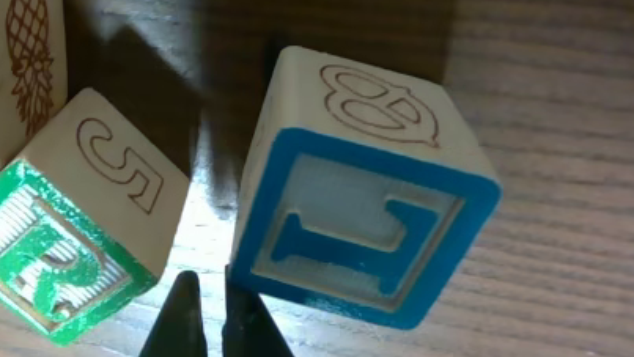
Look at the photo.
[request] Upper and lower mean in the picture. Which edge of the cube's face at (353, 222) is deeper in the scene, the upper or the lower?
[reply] lower
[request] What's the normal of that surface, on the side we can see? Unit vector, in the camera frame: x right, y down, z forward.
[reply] x=0.05, y=0.50, z=-0.87
